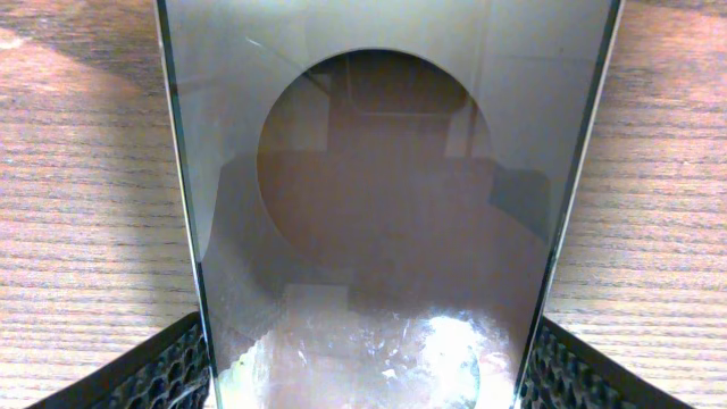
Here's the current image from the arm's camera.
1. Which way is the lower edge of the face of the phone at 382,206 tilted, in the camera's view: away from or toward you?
away from me
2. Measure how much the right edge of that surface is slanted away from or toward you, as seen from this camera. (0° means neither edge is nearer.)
3° away from me
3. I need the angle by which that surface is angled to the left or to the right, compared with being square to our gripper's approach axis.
1° to the right
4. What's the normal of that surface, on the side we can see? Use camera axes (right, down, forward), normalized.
(0.00, 0.34, -0.94)
